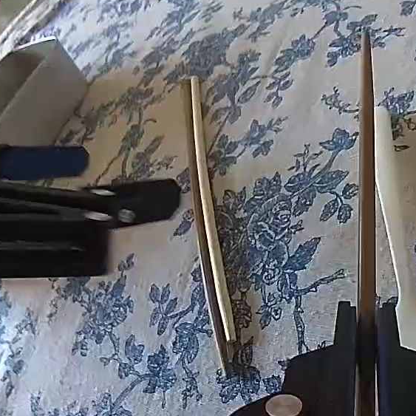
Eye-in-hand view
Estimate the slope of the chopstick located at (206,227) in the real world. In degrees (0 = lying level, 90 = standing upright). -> 1 degree.
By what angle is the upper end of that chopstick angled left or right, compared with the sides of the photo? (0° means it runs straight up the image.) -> 8 degrees left.
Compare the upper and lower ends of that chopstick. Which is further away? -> The upper end.
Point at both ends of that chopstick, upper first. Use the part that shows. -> (191,77) and (232,374)
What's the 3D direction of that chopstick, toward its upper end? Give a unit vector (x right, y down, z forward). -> x=-0.10, y=-0.76, z=0.64
